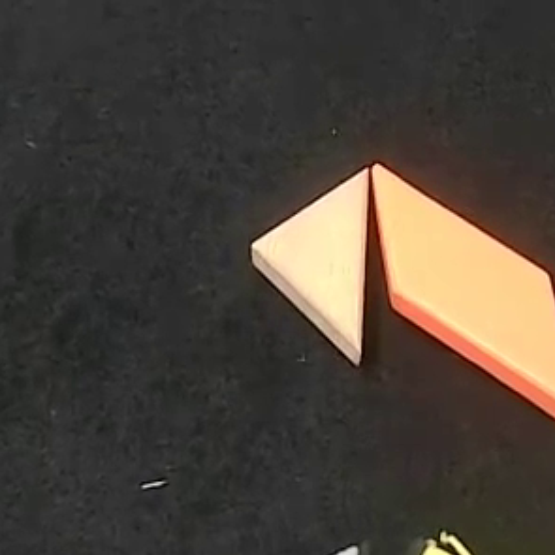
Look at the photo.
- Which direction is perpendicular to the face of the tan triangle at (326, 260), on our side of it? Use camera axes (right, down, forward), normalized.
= x=-0.13, y=-0.53, z=-0.84
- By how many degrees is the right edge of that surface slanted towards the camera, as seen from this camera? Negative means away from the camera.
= 6
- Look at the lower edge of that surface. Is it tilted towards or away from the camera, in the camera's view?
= Towards
